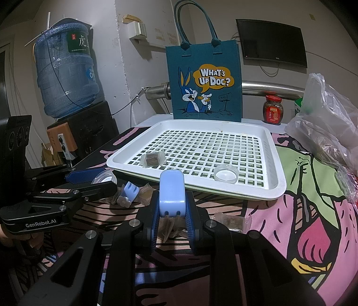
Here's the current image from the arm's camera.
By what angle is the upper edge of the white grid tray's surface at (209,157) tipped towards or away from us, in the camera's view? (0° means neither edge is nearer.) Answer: 58 deg away from us.
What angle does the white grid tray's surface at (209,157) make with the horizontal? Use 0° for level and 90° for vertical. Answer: 0 deg.
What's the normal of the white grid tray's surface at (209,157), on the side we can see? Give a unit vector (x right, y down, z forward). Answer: [-0.11, -0.86, -0.50]
